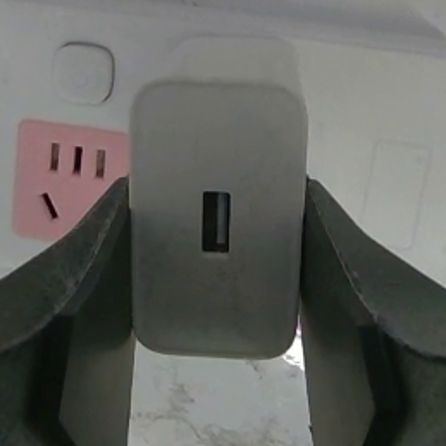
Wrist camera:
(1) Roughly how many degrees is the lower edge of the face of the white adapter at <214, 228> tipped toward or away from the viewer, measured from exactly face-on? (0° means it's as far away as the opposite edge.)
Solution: away from the viewer by 20°
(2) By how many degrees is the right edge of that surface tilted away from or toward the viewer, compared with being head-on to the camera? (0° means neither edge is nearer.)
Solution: toward the viewer by 3°
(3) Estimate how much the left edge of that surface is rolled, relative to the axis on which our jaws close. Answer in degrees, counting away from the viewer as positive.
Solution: 2
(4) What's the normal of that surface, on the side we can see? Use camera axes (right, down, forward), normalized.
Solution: x=-0.04, y=0.34, z=-0.94
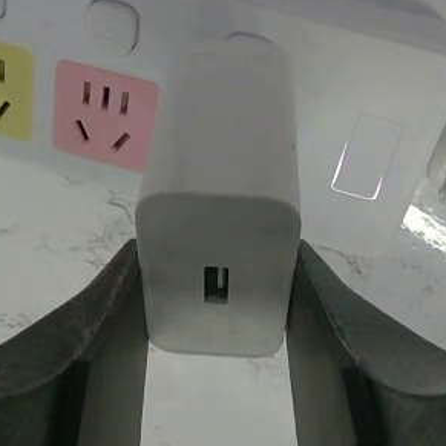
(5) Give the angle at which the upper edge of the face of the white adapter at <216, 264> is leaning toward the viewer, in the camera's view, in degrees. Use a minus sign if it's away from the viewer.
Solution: 42
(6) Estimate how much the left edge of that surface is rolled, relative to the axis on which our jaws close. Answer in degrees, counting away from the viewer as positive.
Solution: 3
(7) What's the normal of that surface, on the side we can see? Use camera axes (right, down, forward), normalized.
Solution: x=-0.05, y=0.61, z=-0.79
